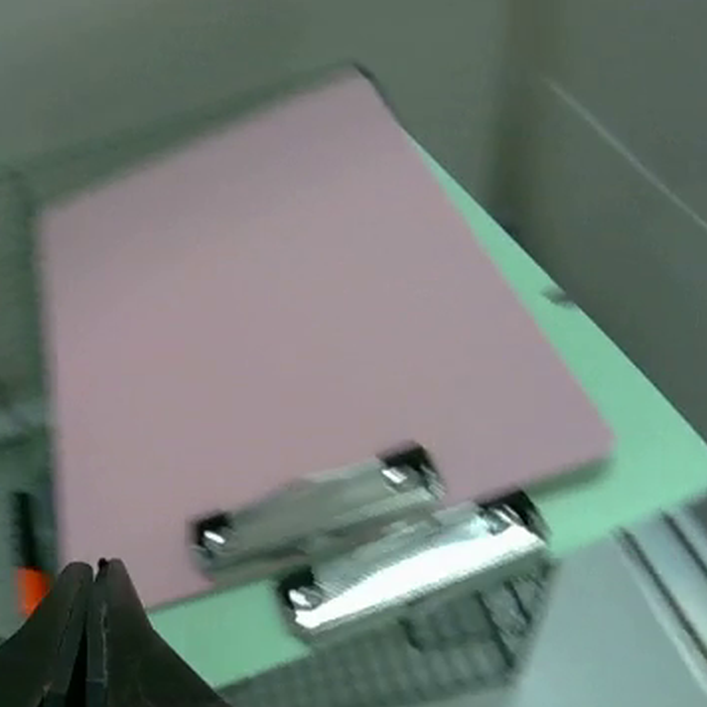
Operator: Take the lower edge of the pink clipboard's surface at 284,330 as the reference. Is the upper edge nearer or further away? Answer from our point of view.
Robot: further away
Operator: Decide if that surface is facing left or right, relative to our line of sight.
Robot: left
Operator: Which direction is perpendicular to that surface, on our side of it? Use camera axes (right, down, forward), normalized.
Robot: [-0.17, -0.68, -0.71]
